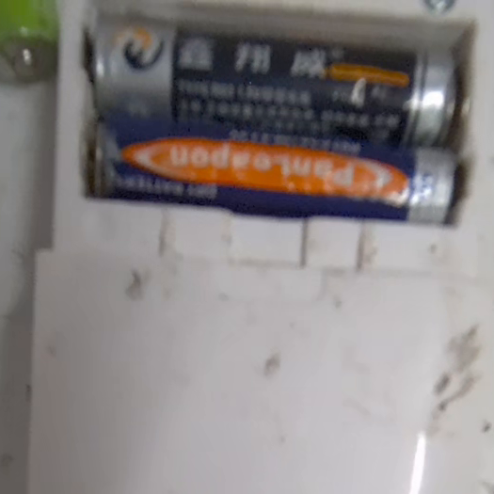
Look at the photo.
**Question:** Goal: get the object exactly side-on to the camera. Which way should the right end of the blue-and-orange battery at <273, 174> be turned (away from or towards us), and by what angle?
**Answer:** 0 degrees

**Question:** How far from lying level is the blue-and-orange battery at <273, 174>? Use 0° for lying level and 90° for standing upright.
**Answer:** 6 degrees

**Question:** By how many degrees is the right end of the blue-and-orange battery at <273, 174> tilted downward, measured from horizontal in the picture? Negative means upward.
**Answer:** 6

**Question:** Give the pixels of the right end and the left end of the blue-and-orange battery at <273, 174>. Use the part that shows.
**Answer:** <456, 193> and <92, 155>

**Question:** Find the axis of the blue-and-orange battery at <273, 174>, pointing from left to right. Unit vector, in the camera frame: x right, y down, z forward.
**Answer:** [0.99, 0.10, -0.03]

